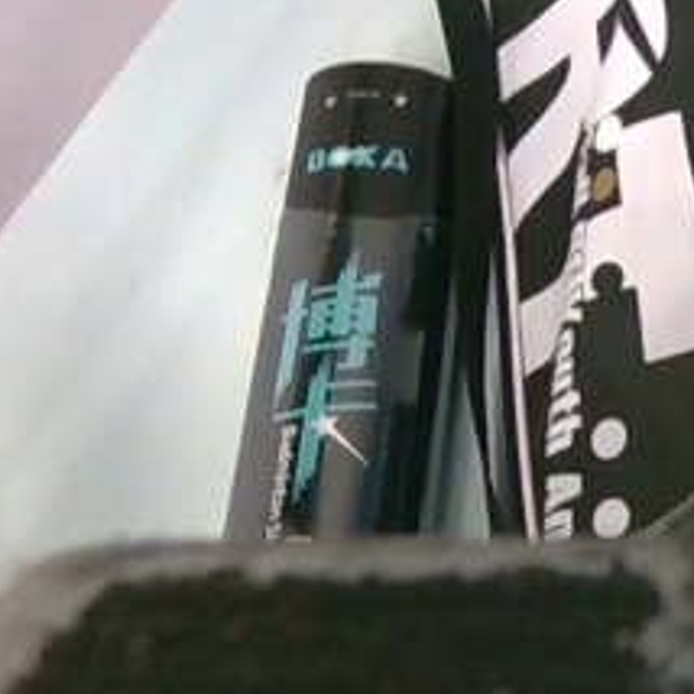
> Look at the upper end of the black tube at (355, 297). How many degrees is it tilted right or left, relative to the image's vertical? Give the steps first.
Ends: upper (383, 63); lower (326, 541)
Result: 7 degrees right
